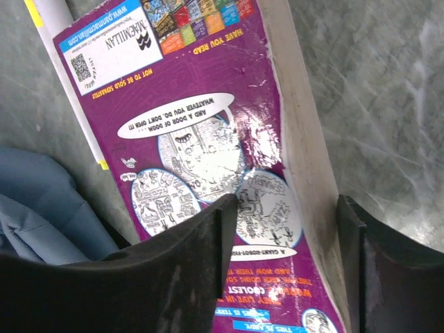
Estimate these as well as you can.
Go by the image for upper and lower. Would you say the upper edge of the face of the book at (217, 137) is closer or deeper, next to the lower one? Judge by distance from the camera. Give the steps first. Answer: Normal (right, down, forward): (-0.56, 0.31, -0.77)
Result: closer
